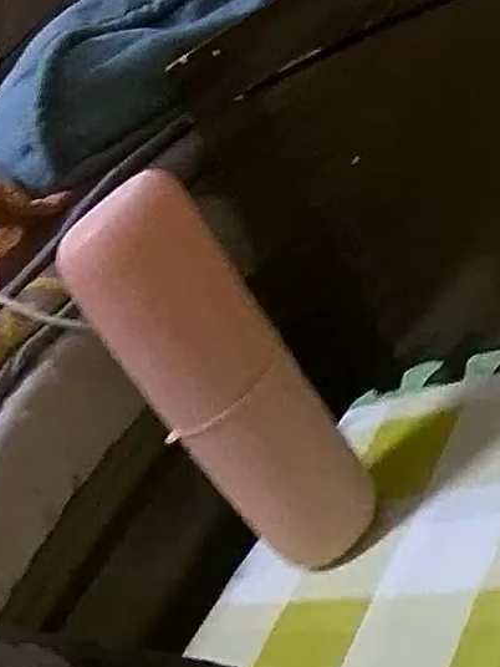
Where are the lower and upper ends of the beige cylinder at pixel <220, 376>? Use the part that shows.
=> <348, 551> and <105, 197>
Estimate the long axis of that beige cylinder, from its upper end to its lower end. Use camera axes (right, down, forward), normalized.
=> [0.55, 0.78, 0.32]
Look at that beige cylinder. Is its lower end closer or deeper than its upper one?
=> deeper
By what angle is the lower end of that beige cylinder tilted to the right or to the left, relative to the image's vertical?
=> 34 degrees right
